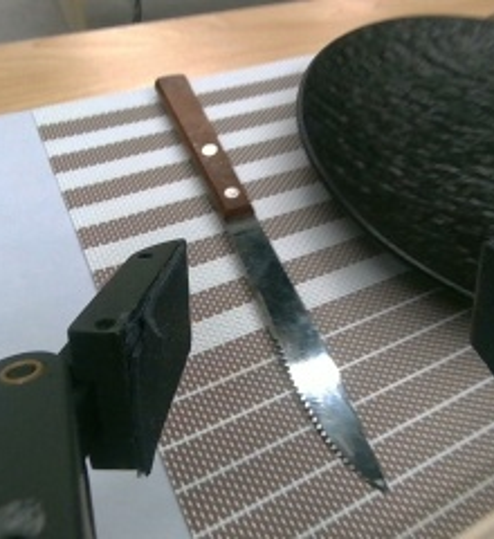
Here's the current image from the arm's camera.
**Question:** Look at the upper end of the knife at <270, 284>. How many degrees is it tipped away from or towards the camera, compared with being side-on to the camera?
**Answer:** 32° away

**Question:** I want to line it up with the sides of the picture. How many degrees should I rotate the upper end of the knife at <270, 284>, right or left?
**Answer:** turn it 26° right

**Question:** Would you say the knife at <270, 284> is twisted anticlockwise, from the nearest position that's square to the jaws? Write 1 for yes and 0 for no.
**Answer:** 1

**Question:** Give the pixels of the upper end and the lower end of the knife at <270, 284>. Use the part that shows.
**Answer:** <170, 74> and <372, 497>

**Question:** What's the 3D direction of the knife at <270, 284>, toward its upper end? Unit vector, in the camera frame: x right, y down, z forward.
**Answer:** x=-0.37, y=-0.80, z=0.47

